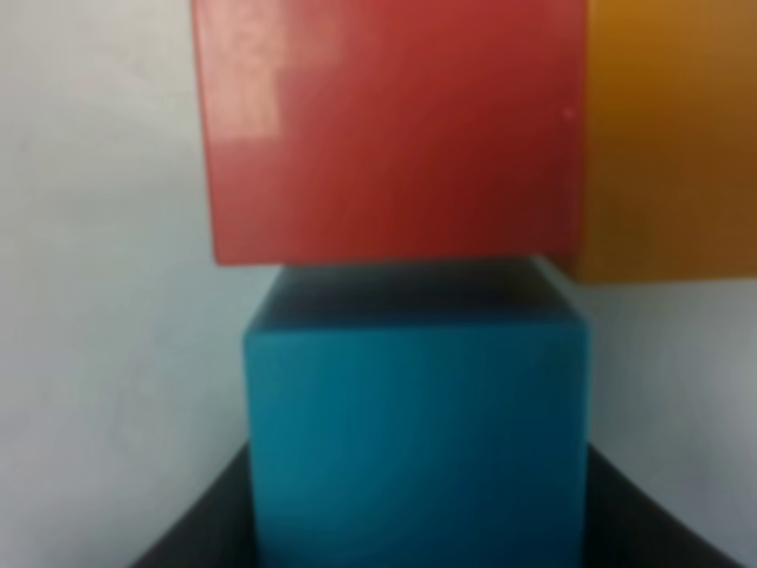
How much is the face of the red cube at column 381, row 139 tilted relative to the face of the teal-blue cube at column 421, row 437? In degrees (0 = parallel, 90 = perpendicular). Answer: 2 deg
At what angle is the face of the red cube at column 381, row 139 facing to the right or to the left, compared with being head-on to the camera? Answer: to the right by 2 deg
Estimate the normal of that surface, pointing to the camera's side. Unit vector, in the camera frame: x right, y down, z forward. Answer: [0.03, 0.21, -0.98]
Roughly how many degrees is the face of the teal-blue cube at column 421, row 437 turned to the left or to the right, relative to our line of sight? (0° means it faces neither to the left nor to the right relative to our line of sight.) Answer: to the right by 3 deg
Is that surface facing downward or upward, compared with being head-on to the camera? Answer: downward
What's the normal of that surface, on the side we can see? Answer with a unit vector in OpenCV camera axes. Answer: [0.00, 0.24, -0.97]
